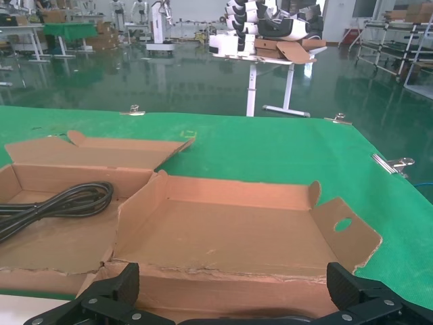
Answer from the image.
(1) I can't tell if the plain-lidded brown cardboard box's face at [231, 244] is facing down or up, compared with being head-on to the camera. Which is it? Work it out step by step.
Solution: Normal (right, down, forward): [0.04, -0.96, -0.27]
Result: Up.
